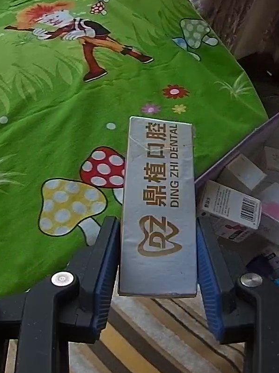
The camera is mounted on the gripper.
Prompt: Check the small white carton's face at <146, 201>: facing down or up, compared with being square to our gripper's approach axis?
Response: up

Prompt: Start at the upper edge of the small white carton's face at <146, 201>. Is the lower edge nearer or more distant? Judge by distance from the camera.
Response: nearer

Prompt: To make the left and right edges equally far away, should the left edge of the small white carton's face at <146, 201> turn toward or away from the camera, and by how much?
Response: turn it away from the camera by 3 deg

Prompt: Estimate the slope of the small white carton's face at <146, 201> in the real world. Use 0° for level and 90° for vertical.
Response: 13 deg

